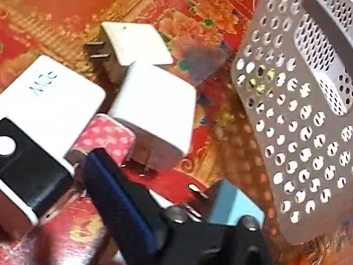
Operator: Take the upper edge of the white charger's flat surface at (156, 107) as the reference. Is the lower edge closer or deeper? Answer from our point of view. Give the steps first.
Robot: Normal (right, down, forward): (0.52, -0.51, -0.68)
Result: Closer.
